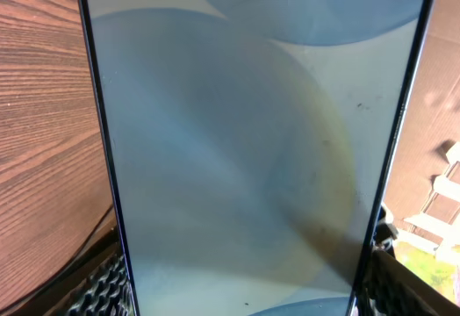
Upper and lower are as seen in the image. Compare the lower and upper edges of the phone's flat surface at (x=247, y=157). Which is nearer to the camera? upper
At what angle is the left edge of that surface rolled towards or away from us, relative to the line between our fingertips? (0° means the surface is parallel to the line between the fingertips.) 1 degree away
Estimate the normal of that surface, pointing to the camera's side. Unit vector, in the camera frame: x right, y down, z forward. [-0.02, 0.39, -0.92]
